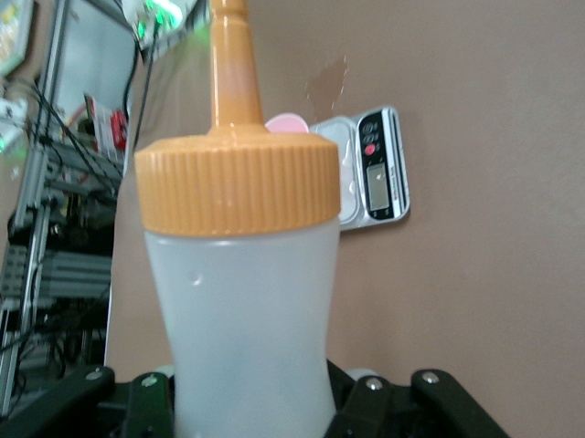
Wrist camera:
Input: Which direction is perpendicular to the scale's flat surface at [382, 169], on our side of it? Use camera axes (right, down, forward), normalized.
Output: (-0.54, -0.21, -0.82)
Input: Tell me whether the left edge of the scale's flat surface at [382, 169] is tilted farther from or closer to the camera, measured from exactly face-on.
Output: farther
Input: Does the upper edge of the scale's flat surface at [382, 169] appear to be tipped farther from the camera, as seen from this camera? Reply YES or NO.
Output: YES
